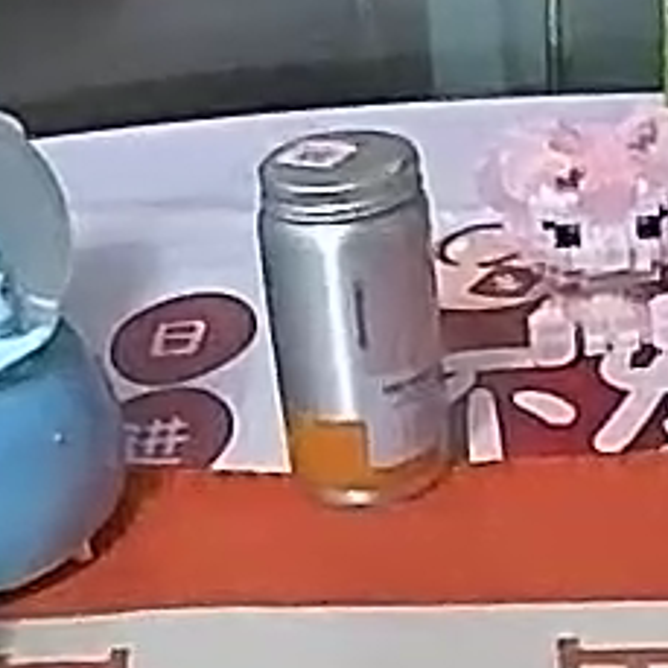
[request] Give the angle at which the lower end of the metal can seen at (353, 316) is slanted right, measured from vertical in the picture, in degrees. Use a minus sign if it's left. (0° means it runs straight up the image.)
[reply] 7
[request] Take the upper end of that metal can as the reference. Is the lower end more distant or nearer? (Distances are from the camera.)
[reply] More distant
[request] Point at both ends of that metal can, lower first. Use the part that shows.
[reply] (378, 507) and (330, 126)
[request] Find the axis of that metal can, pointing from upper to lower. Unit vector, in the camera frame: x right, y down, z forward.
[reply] (0.13, 0.91, 0.39)
